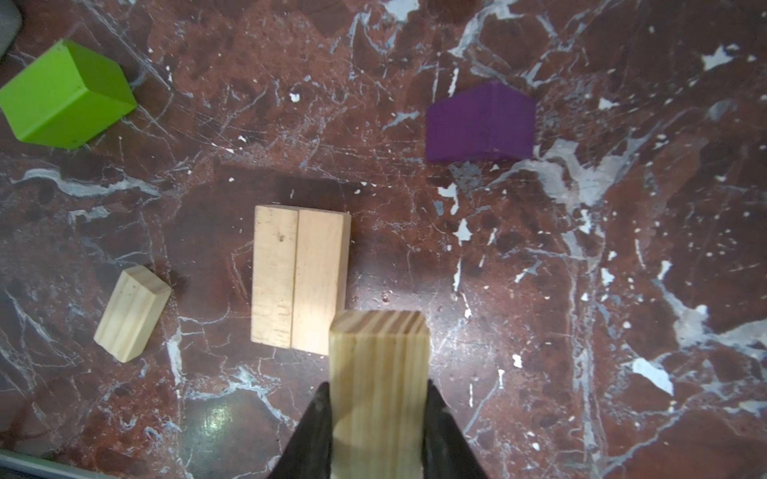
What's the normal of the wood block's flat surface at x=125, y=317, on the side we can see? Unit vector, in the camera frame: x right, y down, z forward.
x=-0.09, y=0.15, z=-0.98
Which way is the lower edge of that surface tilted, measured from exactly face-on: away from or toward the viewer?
away
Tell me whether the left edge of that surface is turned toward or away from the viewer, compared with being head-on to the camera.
away
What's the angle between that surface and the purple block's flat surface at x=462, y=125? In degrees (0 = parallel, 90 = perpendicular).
47°
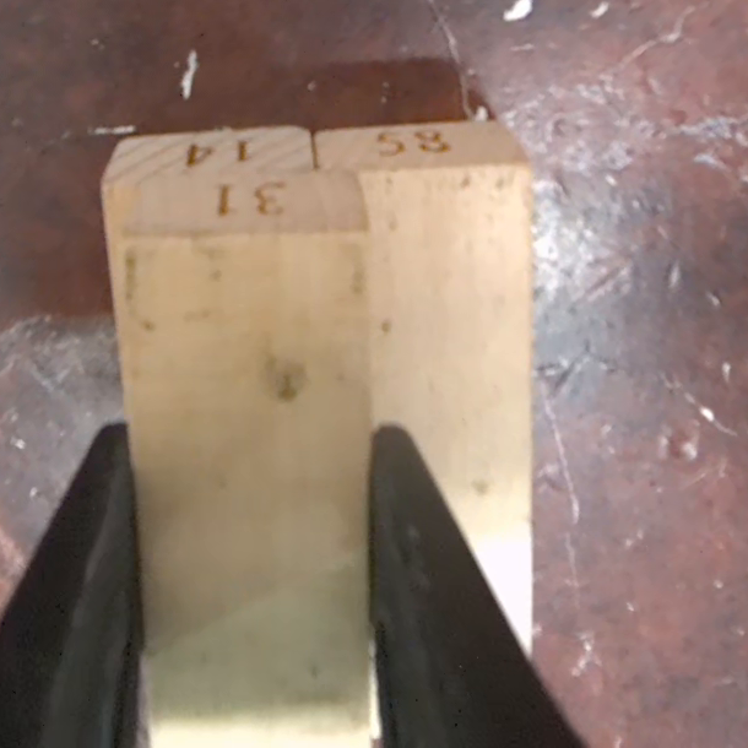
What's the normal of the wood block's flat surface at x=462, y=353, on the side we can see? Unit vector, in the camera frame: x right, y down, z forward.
x=0.13, y=0.56, z=-0.82
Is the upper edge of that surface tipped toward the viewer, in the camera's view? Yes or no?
yes
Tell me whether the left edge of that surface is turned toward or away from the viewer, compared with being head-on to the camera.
toward
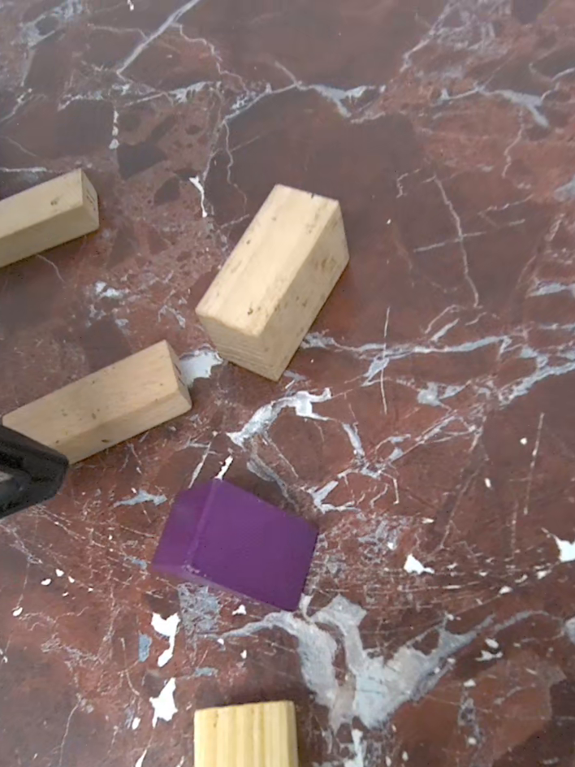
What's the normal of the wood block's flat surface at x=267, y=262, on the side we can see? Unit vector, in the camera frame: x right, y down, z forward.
x=-0.24, y=-0.50, z=-0.83
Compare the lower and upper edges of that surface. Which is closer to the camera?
lower
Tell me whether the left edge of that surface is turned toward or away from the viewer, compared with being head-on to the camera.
away
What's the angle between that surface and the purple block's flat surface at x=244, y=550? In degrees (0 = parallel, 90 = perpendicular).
46°
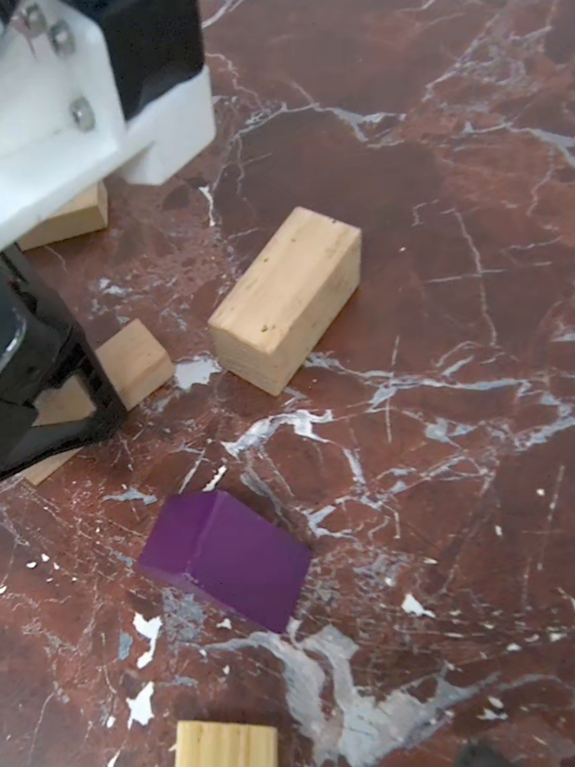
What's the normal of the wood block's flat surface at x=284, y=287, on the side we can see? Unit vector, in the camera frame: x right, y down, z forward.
x=-0.08, y=-0.52, z=-0.85
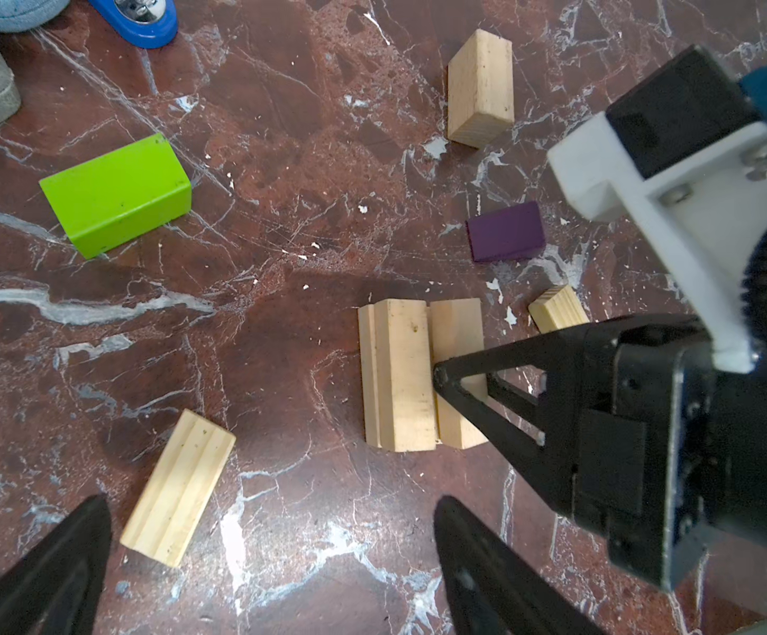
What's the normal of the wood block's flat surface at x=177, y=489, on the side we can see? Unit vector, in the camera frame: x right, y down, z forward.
x=0.52, y=-0.14, z=-0.84
